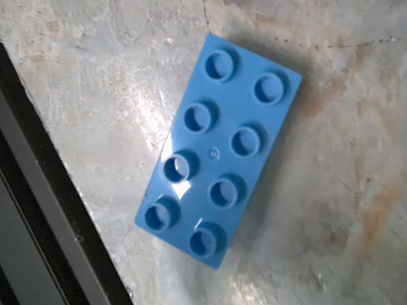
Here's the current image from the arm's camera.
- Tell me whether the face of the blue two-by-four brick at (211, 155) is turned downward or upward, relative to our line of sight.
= downward
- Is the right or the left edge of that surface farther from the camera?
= the left edge
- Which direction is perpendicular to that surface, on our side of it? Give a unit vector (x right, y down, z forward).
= (-0.17, 0.14, -0.97)
